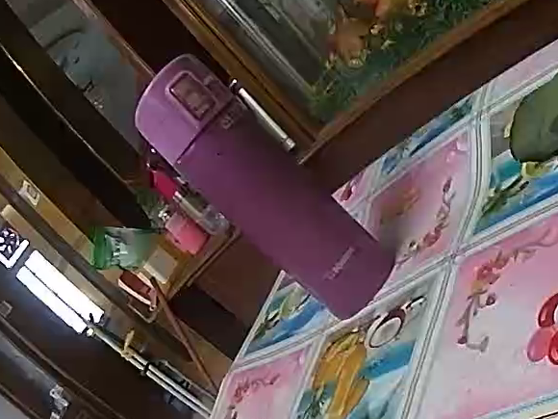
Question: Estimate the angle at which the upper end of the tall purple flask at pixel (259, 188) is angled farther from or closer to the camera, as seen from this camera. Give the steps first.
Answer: Ends: upper (156, 75); lower (371, 299)
Axis, lower to upper (right, down, forward): [-0.71, -0.68, -0.17]
Result: Closer to the camera by 8 degrees.

